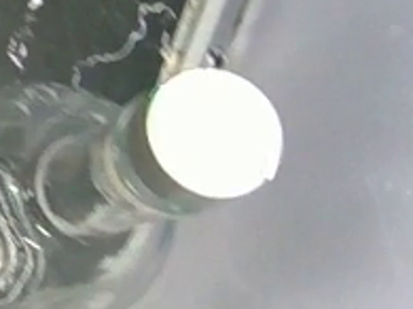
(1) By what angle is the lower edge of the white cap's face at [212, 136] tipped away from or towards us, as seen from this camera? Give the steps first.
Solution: Normal (right, down, forward): x=0.44, y=-0.23, z=-0.86
Result: towards by 16 degrees
